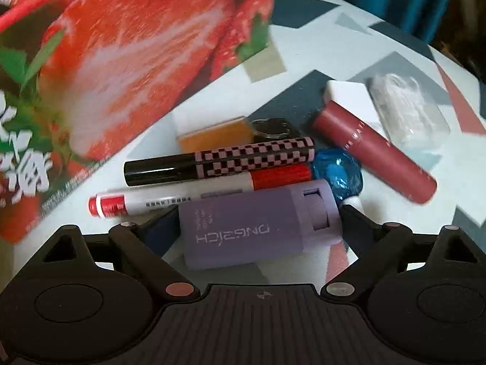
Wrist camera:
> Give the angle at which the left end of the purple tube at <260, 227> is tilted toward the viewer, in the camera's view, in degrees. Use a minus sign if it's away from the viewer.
4
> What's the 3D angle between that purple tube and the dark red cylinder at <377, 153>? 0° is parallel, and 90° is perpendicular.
47 degrees.
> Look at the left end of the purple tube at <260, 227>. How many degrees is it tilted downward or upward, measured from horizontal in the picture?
Down by 11 degrees.
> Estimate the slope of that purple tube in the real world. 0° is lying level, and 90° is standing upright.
5 degrees.
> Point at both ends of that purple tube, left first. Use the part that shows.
<181, 240> and <337, 208>
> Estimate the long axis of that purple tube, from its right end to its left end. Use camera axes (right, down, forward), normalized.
(-0.98, 0.18, -0.04)
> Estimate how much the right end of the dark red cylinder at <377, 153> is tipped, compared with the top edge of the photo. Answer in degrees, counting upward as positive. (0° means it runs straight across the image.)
-39
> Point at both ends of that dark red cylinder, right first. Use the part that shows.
<430, 198> and <321, 110>
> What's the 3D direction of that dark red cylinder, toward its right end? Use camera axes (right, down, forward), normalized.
(0.80, 0.60, -0.04)
